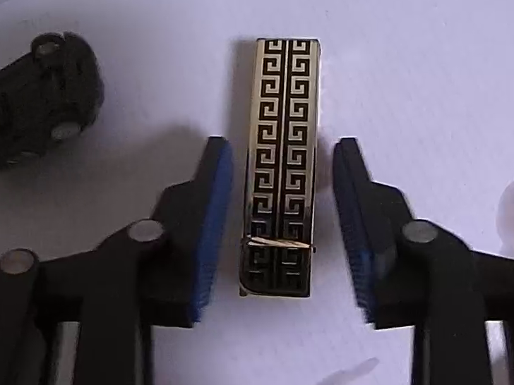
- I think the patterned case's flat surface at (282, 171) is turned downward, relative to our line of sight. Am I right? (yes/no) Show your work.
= Normal (right, down, forward): (-0.06, -0.11, -0.99)
Result: No
